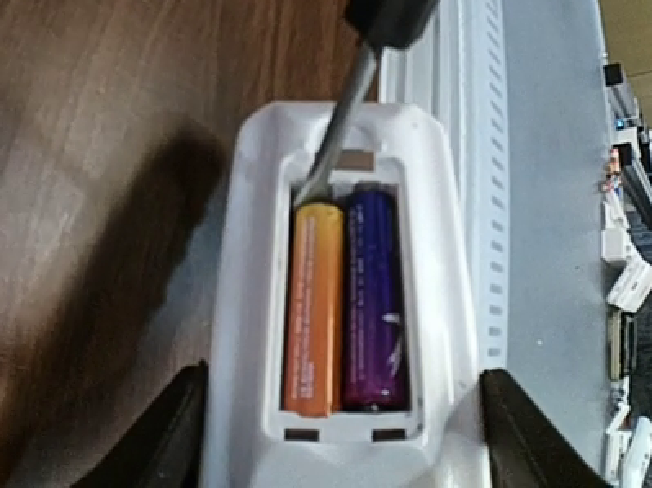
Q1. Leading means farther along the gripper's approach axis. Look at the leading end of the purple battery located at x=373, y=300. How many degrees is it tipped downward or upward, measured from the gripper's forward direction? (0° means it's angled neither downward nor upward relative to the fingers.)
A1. 23 degrees upward

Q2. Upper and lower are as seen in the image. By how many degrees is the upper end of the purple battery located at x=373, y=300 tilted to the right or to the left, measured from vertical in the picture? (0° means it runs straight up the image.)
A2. 2 degrees to the left

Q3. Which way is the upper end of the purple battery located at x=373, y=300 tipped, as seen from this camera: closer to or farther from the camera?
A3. farther from the camera

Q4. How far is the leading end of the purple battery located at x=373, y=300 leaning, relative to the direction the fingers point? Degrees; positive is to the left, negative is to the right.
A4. 0

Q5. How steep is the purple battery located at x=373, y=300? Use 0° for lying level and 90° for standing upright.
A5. 15 degrees

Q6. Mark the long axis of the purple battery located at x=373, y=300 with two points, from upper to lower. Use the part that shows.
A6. x=370, y=189 and x=376, y=410

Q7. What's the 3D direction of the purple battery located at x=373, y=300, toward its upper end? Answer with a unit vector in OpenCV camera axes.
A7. x=0.02, y=-0.88, z=0.48

